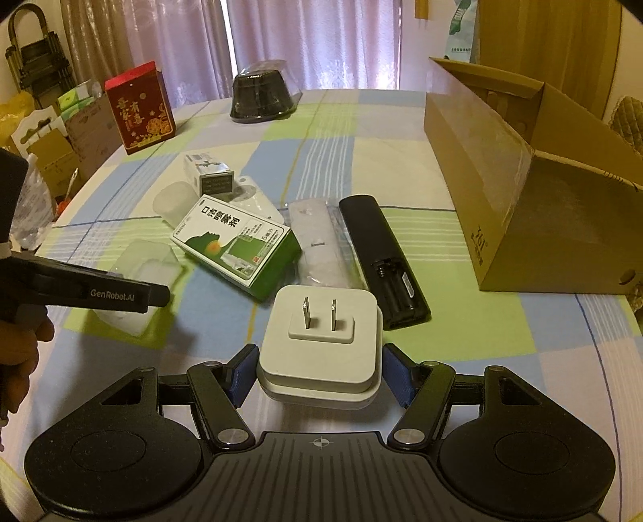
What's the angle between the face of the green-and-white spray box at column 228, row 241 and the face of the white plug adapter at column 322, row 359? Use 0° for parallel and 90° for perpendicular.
18°
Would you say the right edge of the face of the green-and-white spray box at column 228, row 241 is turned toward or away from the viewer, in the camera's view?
toward
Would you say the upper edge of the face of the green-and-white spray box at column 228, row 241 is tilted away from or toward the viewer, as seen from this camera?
away
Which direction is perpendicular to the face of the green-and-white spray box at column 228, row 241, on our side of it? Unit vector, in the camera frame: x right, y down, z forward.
x=-0.23, y=-0.48, z=-0.85
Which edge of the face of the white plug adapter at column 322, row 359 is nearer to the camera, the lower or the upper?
lower
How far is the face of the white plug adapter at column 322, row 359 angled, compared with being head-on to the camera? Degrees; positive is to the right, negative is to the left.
-6
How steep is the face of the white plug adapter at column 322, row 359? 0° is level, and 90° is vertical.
4°
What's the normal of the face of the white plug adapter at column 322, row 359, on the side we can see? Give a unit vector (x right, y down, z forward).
x=-0.09, y=-0.72, z=-0.69
